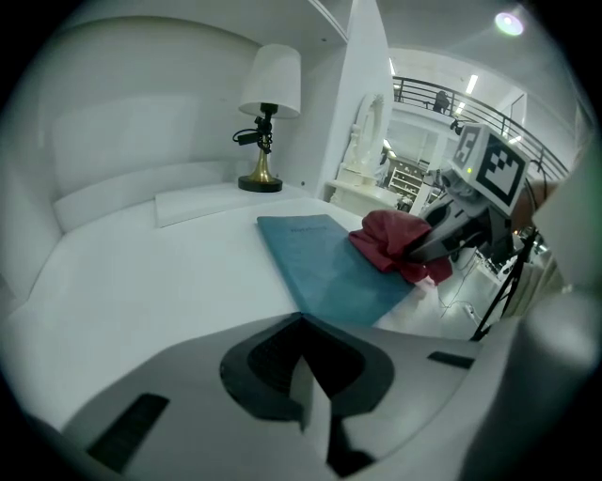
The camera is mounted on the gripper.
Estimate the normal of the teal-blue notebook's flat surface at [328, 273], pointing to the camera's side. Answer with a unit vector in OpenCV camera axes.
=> [0.18, -0.82, -0.54]
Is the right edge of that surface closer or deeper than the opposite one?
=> deeper
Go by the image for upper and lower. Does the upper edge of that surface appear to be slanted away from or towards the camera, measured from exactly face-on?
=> away
